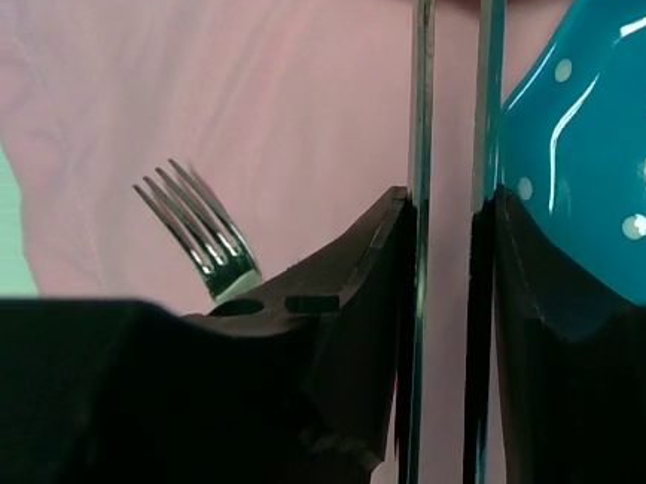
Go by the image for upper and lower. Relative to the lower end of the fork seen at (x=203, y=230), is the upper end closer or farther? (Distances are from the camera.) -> farther
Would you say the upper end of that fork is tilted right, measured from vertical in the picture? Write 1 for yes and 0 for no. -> 0
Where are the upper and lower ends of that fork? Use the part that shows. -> (x=155, y=169) and (x=250, y=290)
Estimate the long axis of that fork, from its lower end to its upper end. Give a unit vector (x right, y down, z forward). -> (-0.61, -0.72, 0.32)
